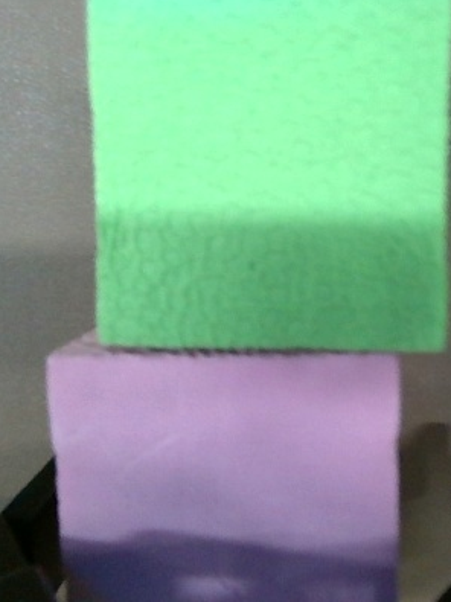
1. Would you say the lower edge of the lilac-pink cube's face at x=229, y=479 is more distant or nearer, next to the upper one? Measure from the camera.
more distant
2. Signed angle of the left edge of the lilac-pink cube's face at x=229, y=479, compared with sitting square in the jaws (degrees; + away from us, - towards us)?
1
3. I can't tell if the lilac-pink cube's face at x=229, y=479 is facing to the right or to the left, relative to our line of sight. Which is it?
left
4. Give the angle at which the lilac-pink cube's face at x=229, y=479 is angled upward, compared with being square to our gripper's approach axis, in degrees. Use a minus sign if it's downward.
-3
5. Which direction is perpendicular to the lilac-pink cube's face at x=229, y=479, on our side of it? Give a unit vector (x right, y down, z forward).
[-0.17, 0.23, -0.96]
